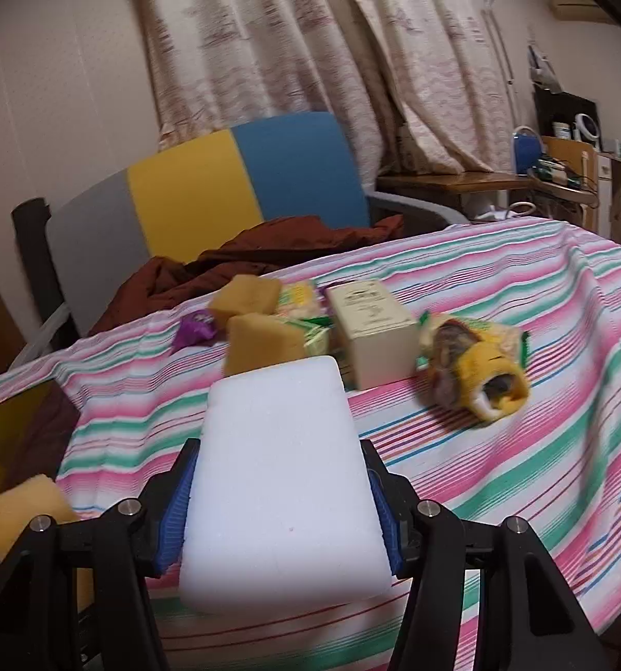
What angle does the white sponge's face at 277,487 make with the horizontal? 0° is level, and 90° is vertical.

4 deg

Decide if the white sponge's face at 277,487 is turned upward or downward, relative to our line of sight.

up

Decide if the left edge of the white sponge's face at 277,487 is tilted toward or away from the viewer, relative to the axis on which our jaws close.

away

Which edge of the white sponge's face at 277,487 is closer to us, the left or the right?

right

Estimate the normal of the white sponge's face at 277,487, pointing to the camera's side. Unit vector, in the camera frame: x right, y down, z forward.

(-0.12, -0.84, -0.53)

